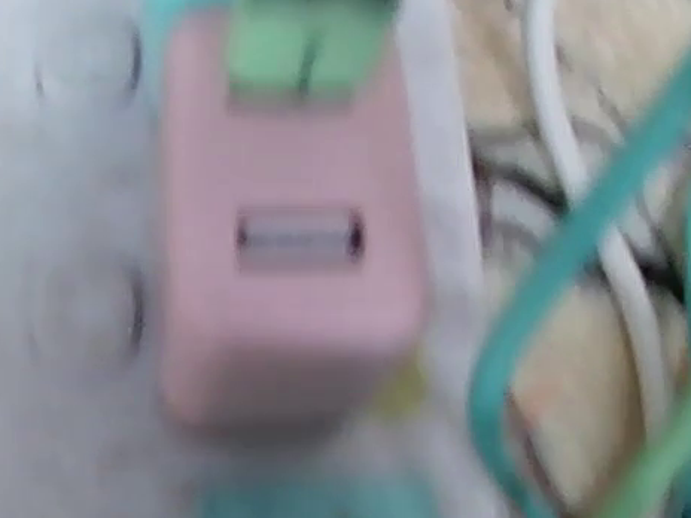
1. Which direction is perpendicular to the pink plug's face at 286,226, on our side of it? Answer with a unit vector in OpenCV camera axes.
(0.14, -0.30, -0.94)
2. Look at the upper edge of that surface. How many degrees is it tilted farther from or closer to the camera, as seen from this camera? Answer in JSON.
{"direction": "farther", "degrees": 20}
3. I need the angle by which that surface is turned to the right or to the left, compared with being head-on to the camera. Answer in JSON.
{"direction": "right", "degrees": 5}
